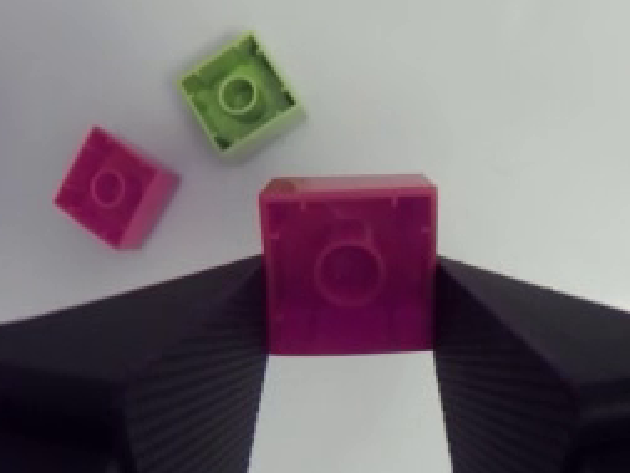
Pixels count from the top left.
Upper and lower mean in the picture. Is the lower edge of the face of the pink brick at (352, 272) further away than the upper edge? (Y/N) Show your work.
Normal (right, down, forward): (-0.06, 0.25, -0.97)
Result: Y
